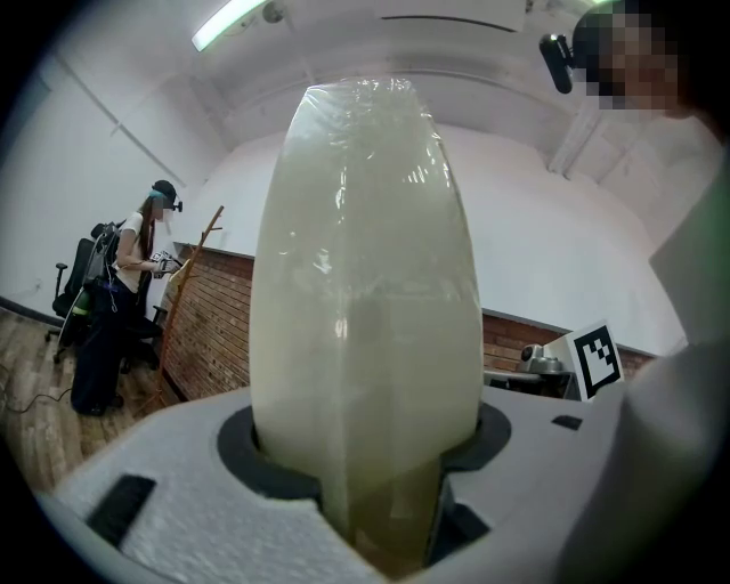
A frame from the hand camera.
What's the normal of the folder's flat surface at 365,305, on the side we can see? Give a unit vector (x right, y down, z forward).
x=0.01, y=-0.15, z=-0.99
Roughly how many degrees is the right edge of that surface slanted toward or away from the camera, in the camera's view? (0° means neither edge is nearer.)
1 degree away
